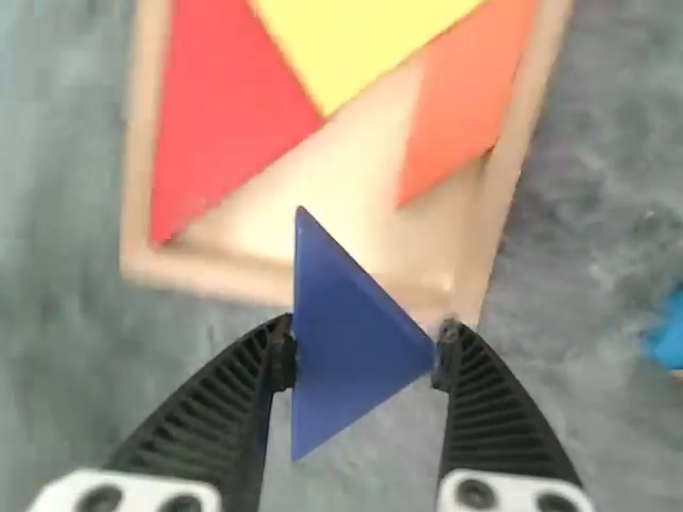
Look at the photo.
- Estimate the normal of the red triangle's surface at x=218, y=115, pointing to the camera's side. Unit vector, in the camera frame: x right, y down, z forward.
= [-0.10, 0.25, -0.96]
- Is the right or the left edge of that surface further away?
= The left edge.
